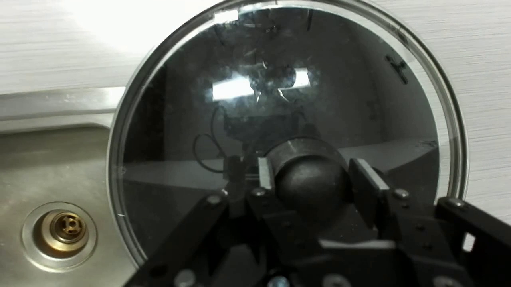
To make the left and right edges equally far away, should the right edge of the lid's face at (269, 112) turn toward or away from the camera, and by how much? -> Turn it toward the camera by 6°
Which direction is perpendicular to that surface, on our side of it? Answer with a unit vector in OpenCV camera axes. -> x=0.06, y=0.09, z=-0.99
